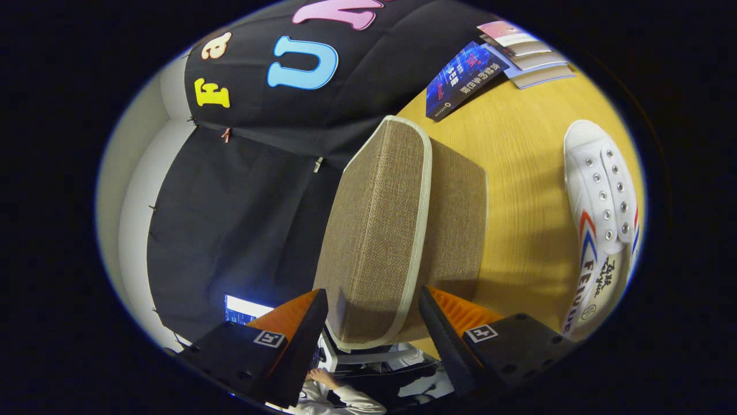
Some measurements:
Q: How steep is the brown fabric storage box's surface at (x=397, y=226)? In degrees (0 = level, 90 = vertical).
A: 90°
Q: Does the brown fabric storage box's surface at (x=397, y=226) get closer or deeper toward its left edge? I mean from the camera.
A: Closer
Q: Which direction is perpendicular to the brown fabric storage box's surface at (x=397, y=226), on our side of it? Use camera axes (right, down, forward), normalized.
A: [0.42, -0.18, -0.89]
